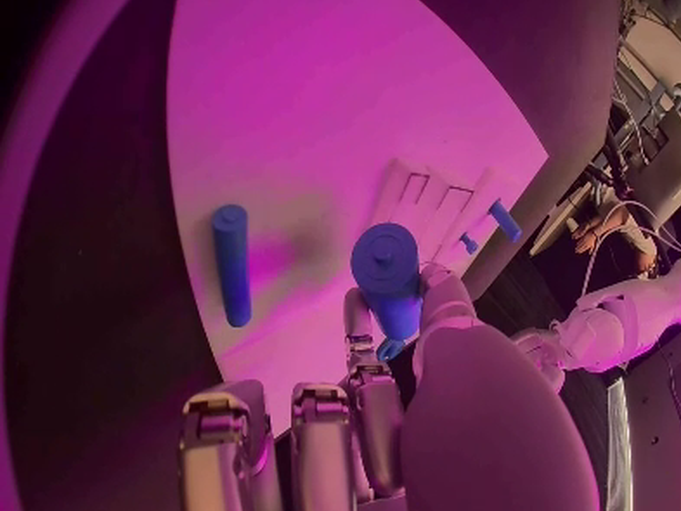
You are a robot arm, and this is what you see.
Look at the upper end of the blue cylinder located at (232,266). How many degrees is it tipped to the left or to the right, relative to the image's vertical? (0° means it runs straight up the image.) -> 6 degrees left
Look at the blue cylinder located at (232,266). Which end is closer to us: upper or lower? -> upper
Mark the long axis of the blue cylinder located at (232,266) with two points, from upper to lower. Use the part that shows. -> (228,205) and (240,326)
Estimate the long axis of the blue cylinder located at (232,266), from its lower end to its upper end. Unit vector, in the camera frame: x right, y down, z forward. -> [0.22, -0.77, -0.59]
